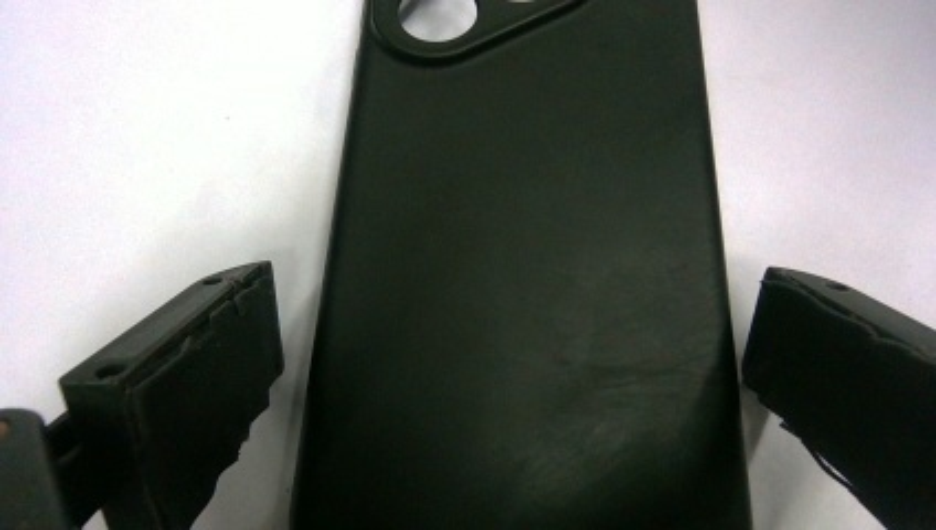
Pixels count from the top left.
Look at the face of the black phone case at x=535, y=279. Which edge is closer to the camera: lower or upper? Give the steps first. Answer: Normal (right, down, forward): [0.00, -0.25, -0.97]
Result: Lower
